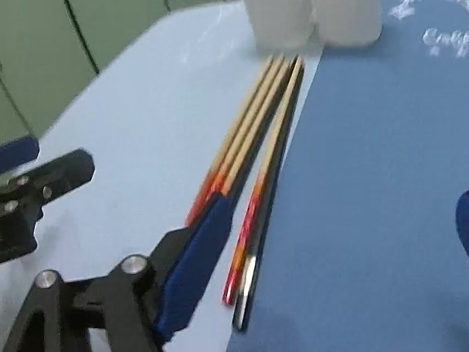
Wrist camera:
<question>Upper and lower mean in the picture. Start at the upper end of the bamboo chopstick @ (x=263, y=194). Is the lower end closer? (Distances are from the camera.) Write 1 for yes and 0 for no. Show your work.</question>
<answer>Ends: lower (x=232, y=329); upper (x=302, y=59)
Axis, upper to lower (right, down, forward): (-0.28, 0.76, -0.59)
Result: 1</answer>
